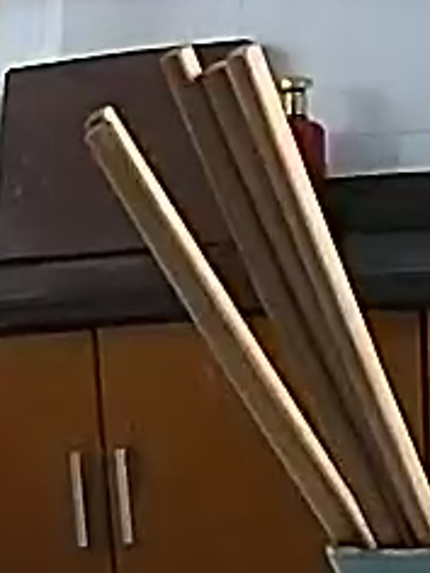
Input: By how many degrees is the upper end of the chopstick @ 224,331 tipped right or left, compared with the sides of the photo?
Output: 31 deg left
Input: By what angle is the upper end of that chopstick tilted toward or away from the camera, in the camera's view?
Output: 12 deg toward the camera
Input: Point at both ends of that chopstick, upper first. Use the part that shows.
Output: 94,112 and 361,547
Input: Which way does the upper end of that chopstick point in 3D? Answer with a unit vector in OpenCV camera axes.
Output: (-0.53, -0.83, -0.18)
